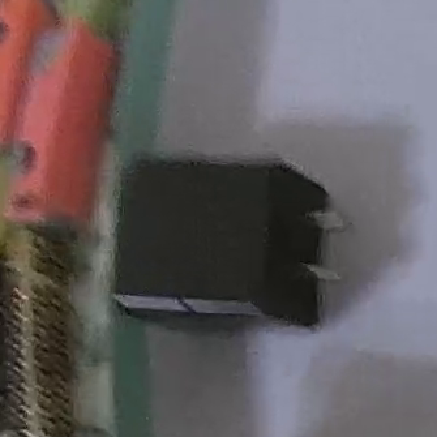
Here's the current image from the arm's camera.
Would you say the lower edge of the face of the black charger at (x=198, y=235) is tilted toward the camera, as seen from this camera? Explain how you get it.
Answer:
Normal (right, down, forward): (-0.59, -0.25, -0.77)
Result: Yes.
